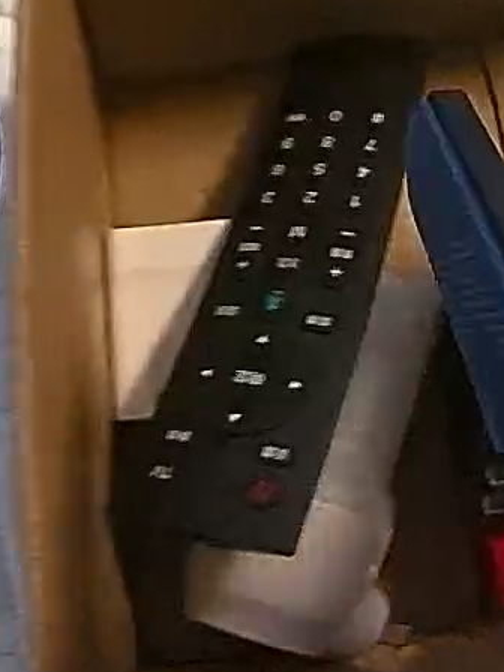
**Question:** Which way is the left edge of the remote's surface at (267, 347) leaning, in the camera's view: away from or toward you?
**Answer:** Away.

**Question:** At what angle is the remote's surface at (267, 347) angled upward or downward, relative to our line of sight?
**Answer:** 31° up.

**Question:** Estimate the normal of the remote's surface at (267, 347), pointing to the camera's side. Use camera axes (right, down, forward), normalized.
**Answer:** (-0.20, -0.51, -0.84)

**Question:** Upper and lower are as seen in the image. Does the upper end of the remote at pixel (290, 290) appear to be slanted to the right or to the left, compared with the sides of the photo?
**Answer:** Right.

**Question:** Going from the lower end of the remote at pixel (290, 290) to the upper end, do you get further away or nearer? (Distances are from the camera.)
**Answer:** Further away.

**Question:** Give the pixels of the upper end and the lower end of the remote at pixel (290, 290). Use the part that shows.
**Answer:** (370, 33) and (199, 539)

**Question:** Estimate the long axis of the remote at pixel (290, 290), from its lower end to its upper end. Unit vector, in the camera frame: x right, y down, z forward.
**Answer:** (0.29, -0.85, 0.43)

